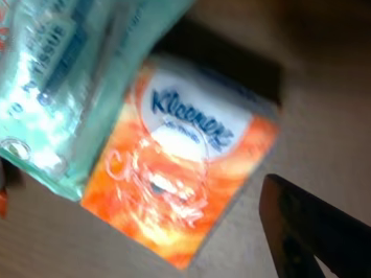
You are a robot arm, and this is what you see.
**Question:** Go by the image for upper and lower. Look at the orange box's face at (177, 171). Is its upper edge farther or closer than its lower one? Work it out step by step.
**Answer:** Normal (right, down, forward): (-0.18, 0.39, -0.90)
Result: closer

